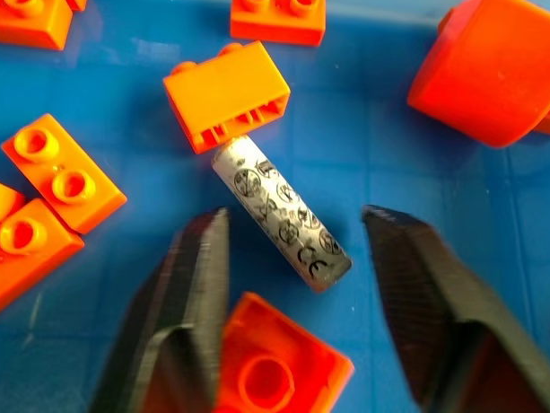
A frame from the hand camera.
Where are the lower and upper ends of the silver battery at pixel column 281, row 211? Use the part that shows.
column 336, row 281 and column 227, row 142
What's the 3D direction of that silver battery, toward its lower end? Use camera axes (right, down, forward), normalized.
(0.61, 0.79, -0.08)
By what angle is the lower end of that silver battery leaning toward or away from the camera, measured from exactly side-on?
4° toward
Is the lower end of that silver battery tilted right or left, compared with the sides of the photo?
right
